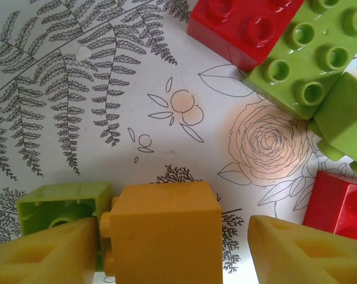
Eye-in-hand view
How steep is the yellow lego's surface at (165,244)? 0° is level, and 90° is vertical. 2 degrees
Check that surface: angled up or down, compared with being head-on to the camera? down
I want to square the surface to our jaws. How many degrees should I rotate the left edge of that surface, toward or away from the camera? turn it toward the camera by 1 degree
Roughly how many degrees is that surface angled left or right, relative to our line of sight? left by 3 degrees
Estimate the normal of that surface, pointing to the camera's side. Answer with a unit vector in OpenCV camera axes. x=0.01, y=0.11, z=-0.99
